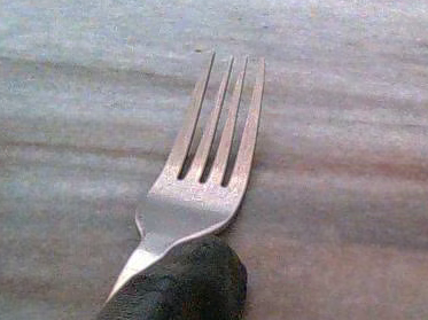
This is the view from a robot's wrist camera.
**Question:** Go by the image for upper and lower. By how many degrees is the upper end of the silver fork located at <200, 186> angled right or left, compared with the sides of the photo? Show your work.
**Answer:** Ends: upper <286, 82>; lower <108, 297>
Result: 40 deg right

